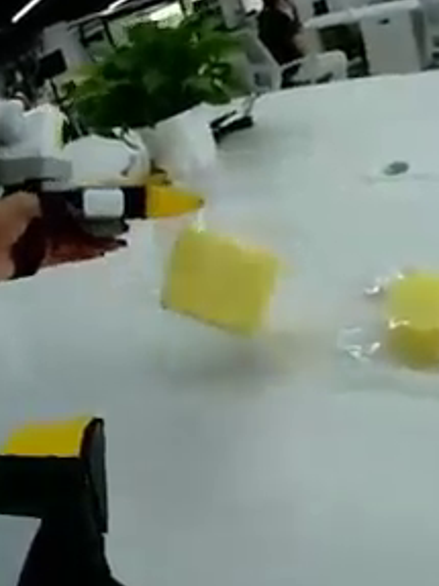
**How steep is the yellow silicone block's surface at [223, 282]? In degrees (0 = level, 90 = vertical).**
67 degrees.

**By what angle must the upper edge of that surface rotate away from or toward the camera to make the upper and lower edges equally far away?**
Turn it away from the camera by 11 degrees.

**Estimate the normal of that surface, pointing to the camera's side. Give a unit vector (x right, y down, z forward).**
[-0.02, 0.22, -0.97]

